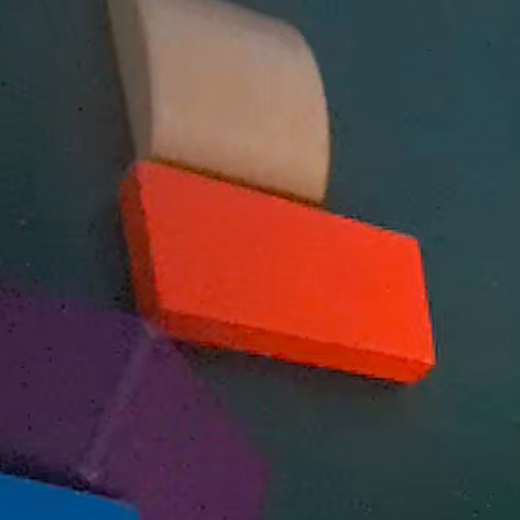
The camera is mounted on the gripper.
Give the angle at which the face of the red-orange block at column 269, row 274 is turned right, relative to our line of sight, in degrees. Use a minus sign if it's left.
18
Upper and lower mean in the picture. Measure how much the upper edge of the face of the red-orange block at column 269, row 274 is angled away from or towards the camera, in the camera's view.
Away from the camera by 20°.
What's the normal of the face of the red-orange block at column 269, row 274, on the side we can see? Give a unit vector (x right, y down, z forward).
(0.29, -0.33, -0.90)
